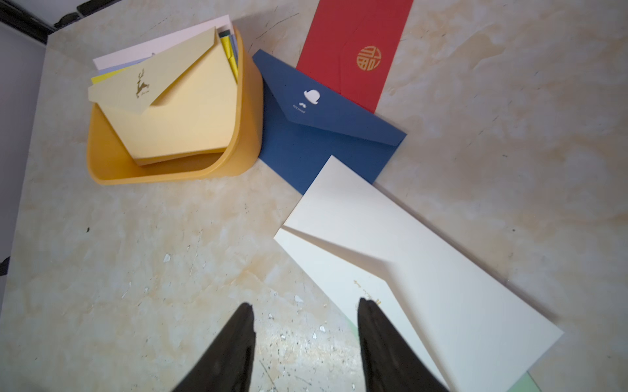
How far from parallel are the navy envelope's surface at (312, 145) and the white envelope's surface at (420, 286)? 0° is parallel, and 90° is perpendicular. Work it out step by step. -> Normal (right, down, forward): x=-0.32, y=-0.06, z=-0.95
Other normal: x=-0.29, y=-0.11, z=-0.95
Result: 3 degrees
